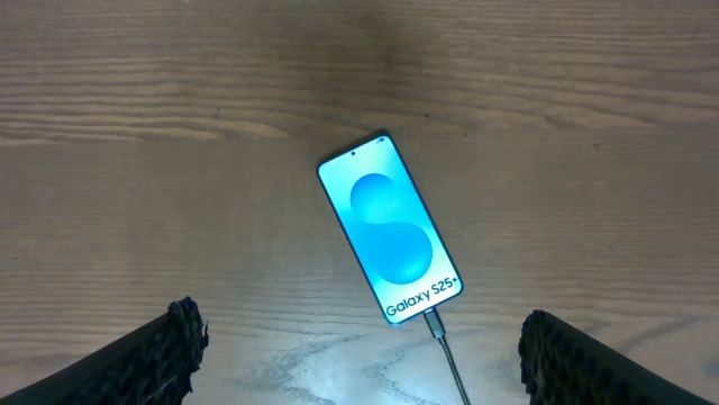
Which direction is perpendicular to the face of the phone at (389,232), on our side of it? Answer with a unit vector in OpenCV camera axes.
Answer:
(-0.02, -0.07, -1.00)
